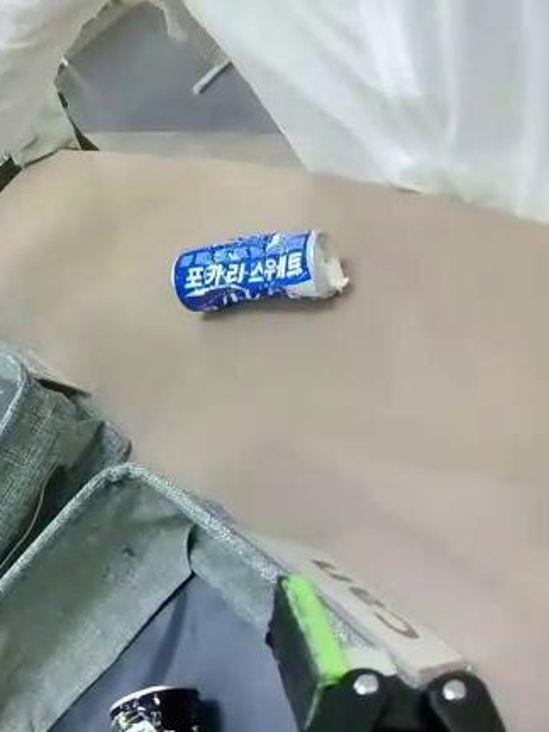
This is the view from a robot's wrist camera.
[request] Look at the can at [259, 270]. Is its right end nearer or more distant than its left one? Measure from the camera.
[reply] Nearer.
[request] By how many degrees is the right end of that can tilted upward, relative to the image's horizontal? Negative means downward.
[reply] 8
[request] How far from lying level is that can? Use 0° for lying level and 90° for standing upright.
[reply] 2 degrees.
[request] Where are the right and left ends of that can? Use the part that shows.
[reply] [345, 258] and [173, 284]
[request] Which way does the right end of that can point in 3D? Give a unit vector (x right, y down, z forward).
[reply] [0.89, -0.05, -0.45]
